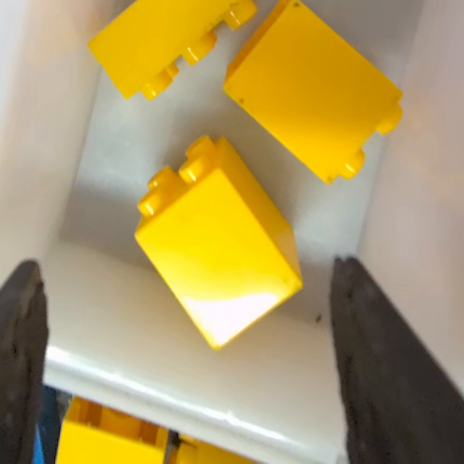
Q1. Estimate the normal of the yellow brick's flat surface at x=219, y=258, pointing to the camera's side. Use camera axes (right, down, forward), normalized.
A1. (-0.04, 0.39, -0.92)

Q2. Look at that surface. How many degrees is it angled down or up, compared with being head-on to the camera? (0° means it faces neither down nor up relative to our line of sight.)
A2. 25 degrees down

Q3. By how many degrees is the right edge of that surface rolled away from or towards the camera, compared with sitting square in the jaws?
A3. 7 degrees towards the camera

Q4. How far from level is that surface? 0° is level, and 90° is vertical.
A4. 1 degree

